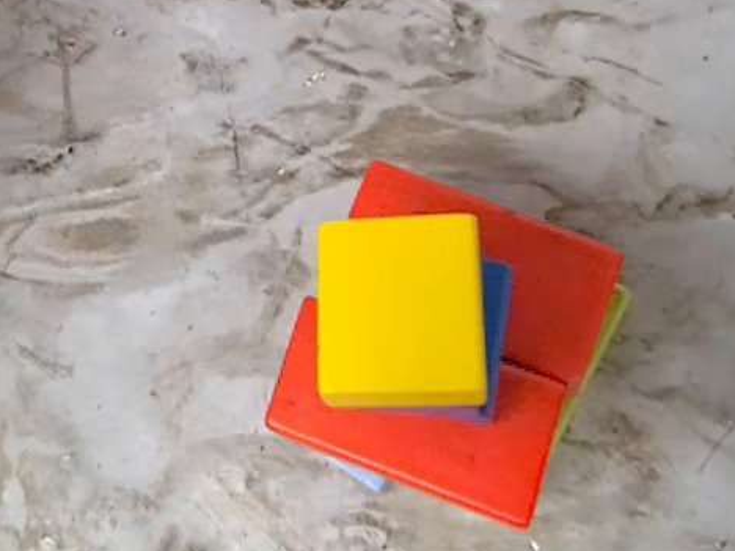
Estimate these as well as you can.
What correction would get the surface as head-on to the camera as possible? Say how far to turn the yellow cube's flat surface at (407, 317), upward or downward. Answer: Turn it 12° downward.
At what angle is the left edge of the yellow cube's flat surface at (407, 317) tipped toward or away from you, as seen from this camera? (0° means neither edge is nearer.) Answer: 6° away from me.
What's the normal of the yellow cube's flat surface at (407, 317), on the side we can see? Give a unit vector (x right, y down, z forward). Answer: (-0.15, -0.24, -0.96)
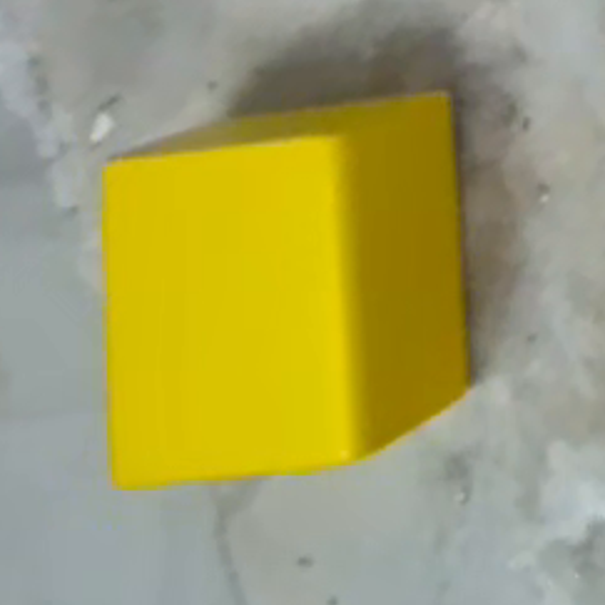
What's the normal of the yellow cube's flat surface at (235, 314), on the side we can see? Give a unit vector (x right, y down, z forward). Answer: (-0.67, 0.28, -0.69)
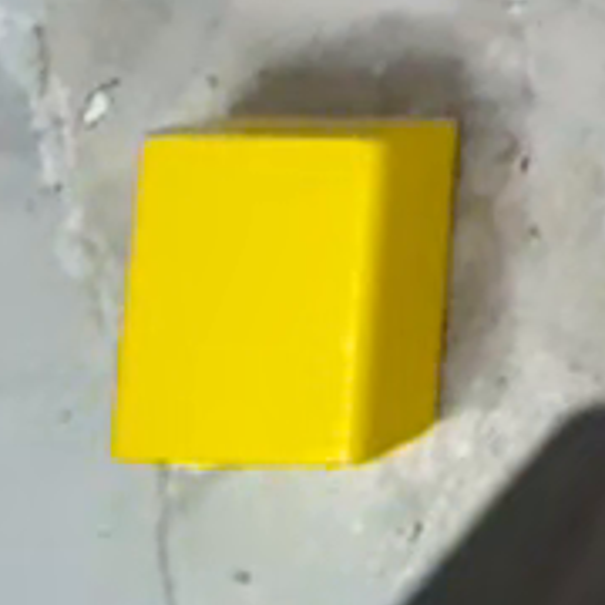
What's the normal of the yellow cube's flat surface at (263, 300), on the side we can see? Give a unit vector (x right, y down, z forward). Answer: (-0.53, 0.15, -0.83)
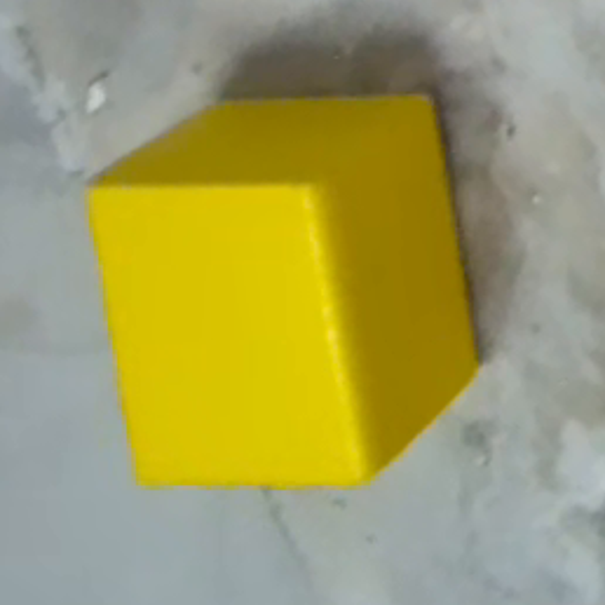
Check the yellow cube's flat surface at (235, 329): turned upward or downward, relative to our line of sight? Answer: Downward.
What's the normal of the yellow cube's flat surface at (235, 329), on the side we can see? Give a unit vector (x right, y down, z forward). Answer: (-0.64, 0.49, -0.59)
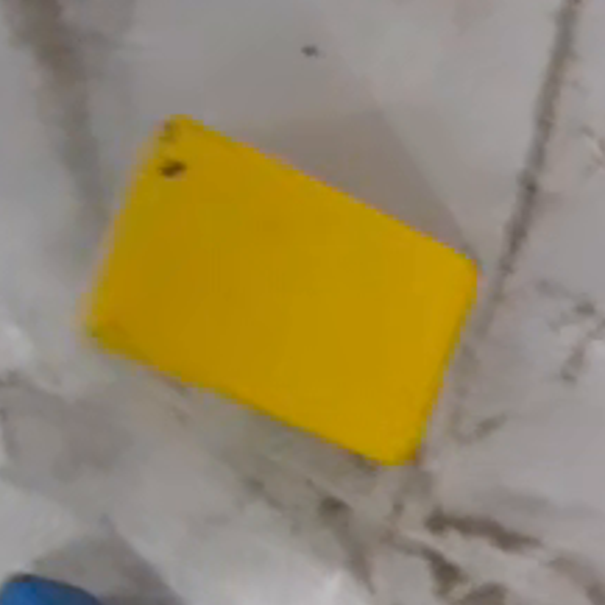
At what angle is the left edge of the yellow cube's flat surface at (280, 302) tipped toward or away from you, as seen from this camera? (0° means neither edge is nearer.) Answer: 8° toward me.
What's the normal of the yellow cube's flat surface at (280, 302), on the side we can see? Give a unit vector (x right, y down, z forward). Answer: (0.14, -0.03, -0.99)
